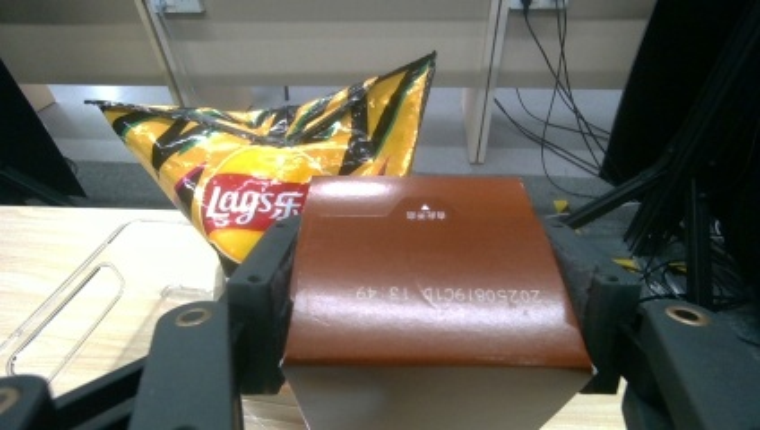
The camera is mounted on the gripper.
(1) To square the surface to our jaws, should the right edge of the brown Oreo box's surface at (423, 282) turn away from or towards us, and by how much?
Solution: Turn it 2° towards us.
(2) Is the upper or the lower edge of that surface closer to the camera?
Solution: The lower edge.
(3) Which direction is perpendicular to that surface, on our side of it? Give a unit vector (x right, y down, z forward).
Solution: [0.04, -0.70, -0.71]
